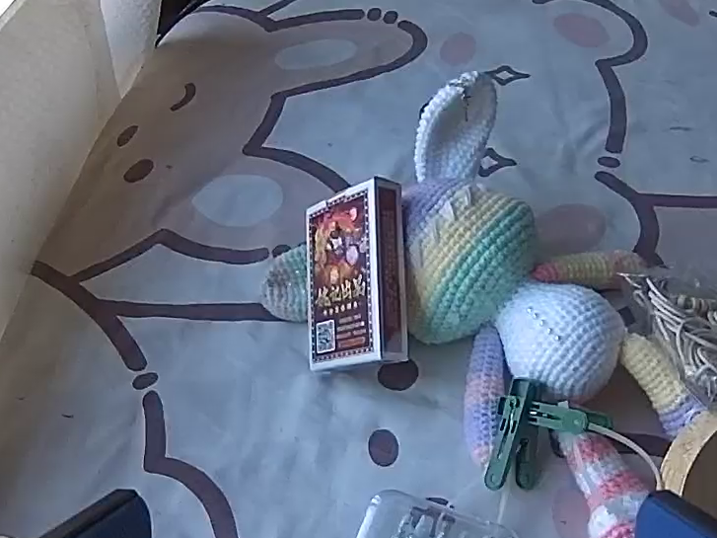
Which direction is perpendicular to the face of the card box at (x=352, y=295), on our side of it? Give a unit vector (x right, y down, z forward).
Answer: (-0.71, -0.25, -0.66)
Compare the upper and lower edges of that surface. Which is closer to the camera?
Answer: lower
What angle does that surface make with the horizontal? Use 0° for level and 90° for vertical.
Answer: 37 degrees
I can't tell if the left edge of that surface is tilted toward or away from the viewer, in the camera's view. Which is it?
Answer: away
